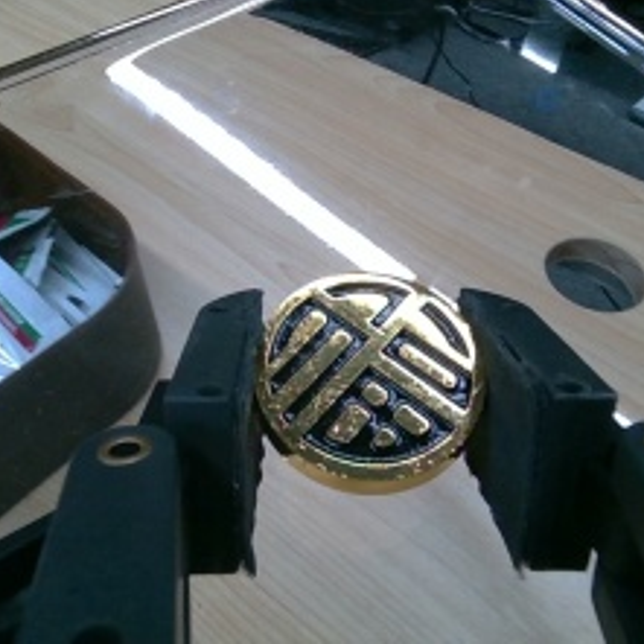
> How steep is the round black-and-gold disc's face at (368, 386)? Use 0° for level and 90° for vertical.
9°
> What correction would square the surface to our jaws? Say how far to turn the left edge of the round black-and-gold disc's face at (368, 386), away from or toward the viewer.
turn it toward the viewer by 5°
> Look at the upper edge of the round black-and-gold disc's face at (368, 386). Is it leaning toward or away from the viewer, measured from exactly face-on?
away
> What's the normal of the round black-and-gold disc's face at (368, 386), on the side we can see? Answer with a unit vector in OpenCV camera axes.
x=-0.05, y=-0.49, z=-0.87
